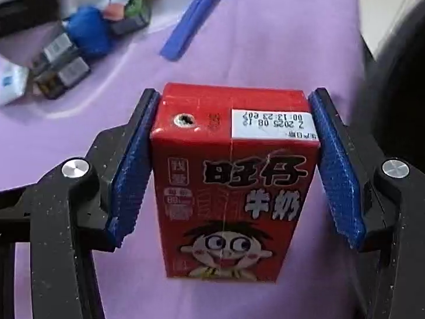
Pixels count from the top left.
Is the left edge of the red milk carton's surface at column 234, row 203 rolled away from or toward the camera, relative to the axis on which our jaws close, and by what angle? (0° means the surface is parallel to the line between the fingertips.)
1° toward.
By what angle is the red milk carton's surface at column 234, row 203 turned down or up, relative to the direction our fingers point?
3° down.
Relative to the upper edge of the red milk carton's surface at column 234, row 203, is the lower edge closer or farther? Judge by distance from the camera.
Farther.
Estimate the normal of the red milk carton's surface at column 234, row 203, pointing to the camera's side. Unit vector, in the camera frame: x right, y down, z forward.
[-0.02, 0.65, -0.76]
